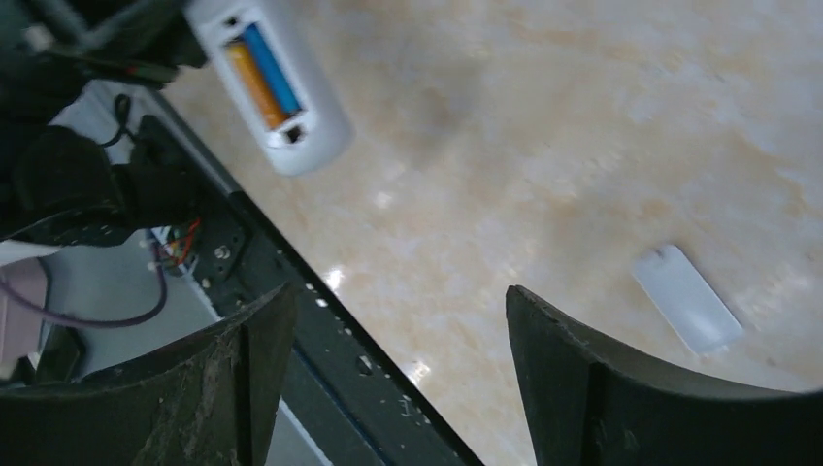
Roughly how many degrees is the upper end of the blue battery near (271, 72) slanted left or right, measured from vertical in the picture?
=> 29 degrees left
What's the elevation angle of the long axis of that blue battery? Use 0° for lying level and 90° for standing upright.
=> 14 degrees
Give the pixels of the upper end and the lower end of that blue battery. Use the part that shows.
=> (246, 27) and (295, 113)
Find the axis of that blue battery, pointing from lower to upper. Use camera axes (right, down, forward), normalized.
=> (-0.48, -0.87, -0.14)
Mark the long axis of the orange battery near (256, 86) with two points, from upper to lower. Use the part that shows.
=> (233, 42) and (278, 126)
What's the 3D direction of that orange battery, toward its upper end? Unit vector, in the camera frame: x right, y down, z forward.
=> (-0.45, -0.88, -0.13)
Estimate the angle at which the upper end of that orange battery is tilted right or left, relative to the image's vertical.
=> 28 degrees left
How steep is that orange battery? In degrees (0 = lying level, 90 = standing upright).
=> 13 degrees
